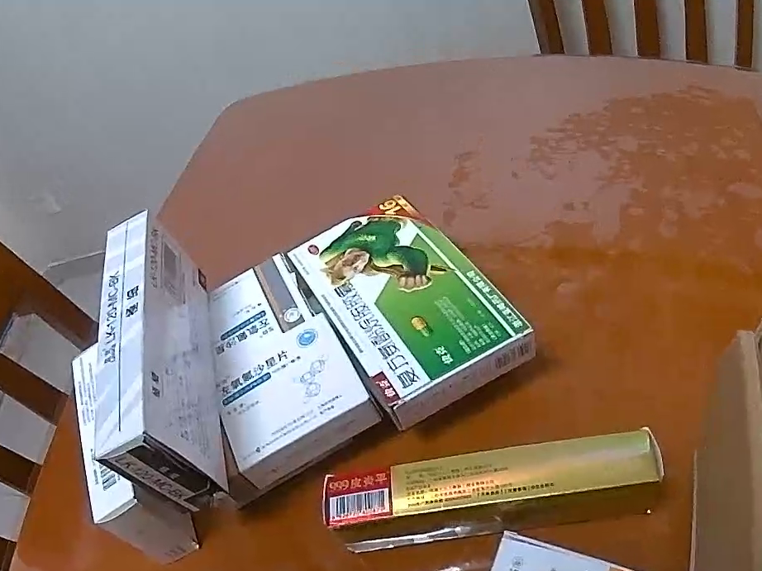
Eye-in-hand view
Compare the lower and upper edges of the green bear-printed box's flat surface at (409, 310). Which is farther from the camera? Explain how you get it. Normal (right, down, forward): [-0.27, -0.66, -0.70]
Result: Upper.
